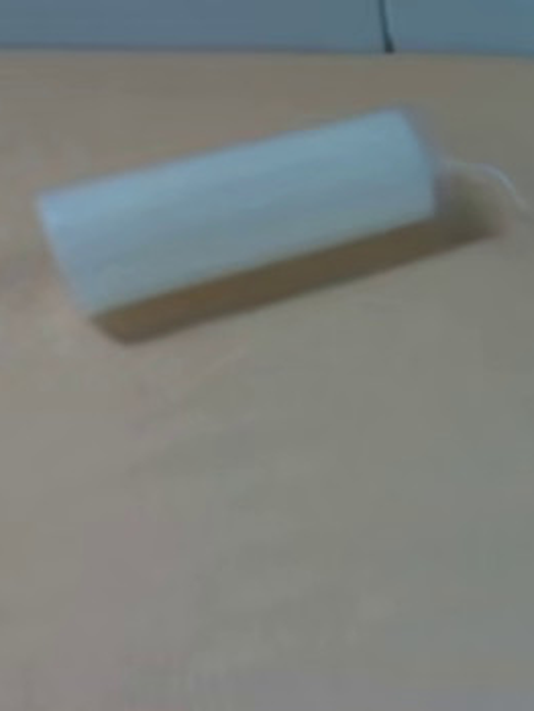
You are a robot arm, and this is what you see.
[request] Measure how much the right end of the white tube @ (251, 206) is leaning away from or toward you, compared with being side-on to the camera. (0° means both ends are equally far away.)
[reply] 6° away from me.
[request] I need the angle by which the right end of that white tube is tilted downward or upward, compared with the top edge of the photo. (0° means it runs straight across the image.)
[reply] 16° upward.
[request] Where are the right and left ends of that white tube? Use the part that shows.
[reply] (431, 156) and (57, 261)
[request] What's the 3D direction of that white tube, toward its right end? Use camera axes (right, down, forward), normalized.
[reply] x=0.94, y=-0.33, z=0.08
